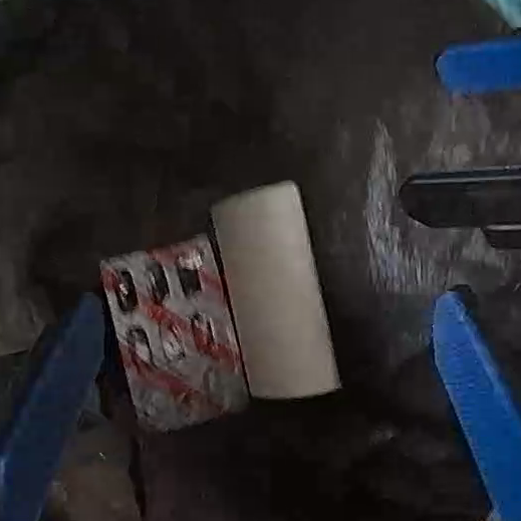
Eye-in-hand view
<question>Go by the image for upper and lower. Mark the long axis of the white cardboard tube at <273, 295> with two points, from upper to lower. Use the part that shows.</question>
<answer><245, 190> and <302, 400></answer>
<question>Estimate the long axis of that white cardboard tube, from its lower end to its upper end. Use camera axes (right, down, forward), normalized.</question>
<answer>[-0.26, -0.96, 0.06]</answer>
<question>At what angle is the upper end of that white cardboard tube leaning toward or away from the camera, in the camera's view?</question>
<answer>0 degrees</answer>
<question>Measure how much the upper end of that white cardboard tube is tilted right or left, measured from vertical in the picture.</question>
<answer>Left by 15 degrees</answer>
